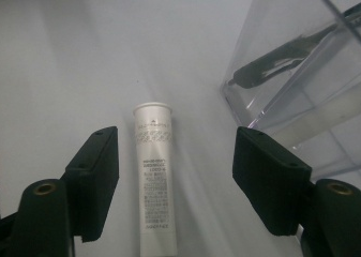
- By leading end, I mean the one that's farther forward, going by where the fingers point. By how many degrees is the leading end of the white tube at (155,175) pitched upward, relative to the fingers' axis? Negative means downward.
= 54
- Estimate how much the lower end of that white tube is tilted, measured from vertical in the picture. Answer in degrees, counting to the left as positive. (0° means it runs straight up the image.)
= -3
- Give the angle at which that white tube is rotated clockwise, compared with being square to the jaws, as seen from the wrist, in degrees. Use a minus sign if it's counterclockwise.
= -4
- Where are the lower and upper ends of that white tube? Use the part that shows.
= (159,256) and (150,103)
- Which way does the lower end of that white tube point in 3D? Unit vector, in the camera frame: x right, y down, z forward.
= (0.09, 0.95, -0.31)
